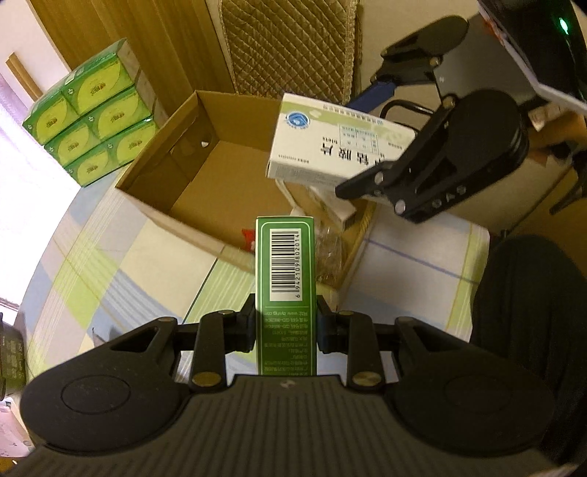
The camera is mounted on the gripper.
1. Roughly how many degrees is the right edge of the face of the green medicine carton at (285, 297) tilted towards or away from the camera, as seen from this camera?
0°
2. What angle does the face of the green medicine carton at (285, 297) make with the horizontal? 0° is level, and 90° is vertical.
14°
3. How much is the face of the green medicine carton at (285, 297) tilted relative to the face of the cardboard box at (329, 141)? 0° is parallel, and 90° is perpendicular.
9°
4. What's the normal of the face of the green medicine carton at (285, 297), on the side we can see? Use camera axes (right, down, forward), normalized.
x=0.04, y=-0.23, z=-0.97
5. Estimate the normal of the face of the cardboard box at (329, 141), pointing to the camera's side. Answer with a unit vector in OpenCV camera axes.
x=0.18, y=-0.28, z=-0.94
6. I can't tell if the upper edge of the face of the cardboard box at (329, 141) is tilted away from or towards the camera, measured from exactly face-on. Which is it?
away
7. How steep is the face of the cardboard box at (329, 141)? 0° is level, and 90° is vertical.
19°
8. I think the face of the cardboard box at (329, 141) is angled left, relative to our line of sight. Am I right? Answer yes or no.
no
